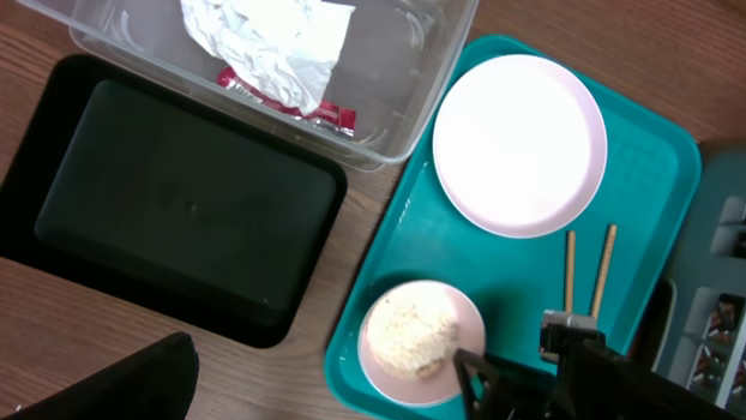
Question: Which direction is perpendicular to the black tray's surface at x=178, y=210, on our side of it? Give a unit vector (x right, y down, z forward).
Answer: (0.09, 0.01, -1.00)

